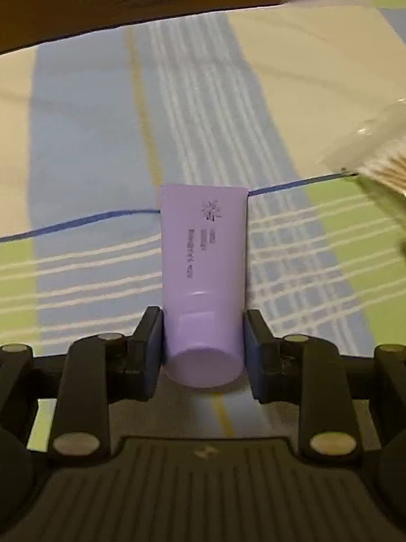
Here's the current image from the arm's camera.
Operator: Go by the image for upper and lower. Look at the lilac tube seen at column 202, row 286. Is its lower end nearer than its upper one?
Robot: Yes.
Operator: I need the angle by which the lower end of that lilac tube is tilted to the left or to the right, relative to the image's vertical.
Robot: 0°.
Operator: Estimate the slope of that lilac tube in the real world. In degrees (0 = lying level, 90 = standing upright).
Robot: 15°.
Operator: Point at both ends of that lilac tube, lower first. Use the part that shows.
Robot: column 202, row 388 and column 203, row 185
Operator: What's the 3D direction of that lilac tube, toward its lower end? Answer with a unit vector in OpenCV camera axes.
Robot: [-0.01, 0.77, -0.63]
